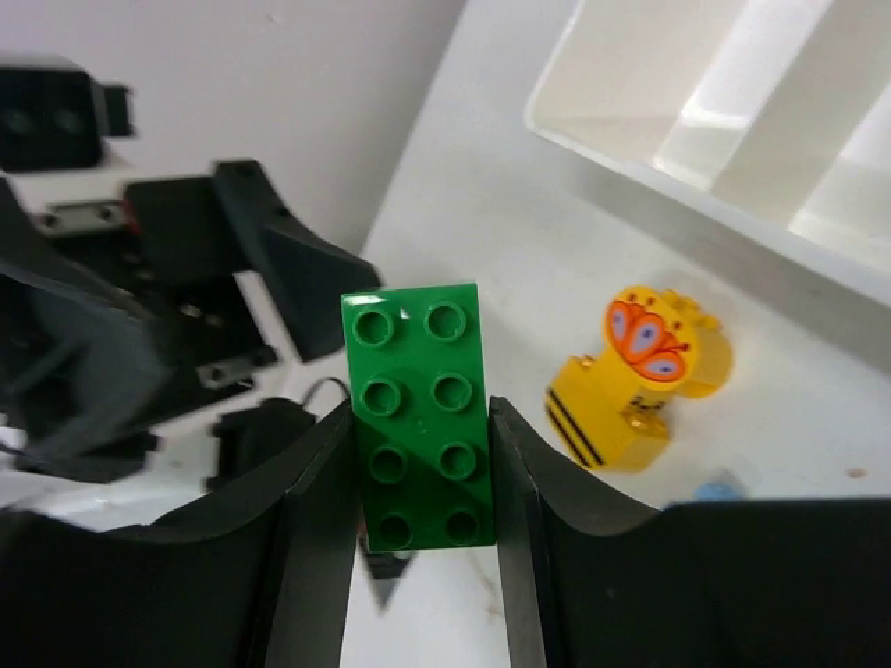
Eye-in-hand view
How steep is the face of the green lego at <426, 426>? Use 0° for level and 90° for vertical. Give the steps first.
Normal (right, down, forward): [-0.01, 0.02, -1.00]
Up: [-0.82, -0.19, -0.54]
Result: 57 deg.

